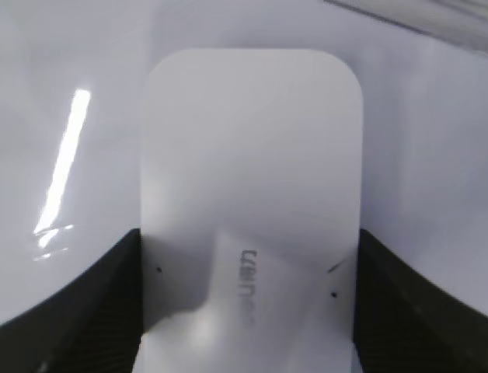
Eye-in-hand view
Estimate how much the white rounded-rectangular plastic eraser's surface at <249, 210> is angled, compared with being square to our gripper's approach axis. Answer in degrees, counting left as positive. 4
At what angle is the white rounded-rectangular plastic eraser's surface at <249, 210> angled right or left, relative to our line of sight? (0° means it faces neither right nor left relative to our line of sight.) 3 deg left
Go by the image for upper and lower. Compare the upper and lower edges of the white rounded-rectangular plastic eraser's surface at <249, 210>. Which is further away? lower
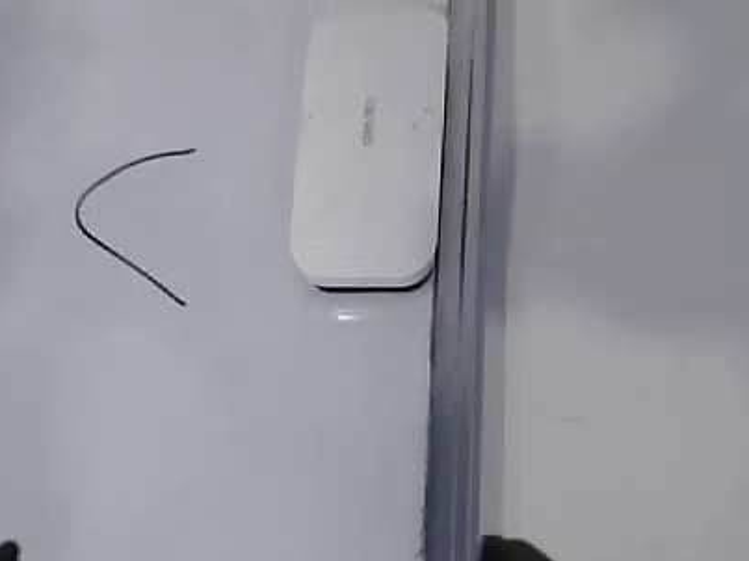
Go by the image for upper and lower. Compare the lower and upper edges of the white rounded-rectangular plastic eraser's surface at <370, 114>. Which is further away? upper
